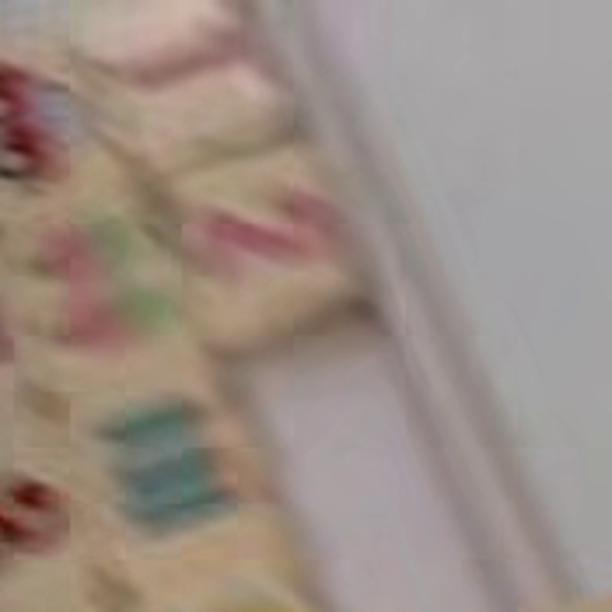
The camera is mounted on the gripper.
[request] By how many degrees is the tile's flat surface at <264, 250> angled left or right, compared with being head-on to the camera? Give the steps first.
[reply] Normal (right, down, forward): x=-0.05, y=-0.61, z=-0.79
Result: 6 deg left
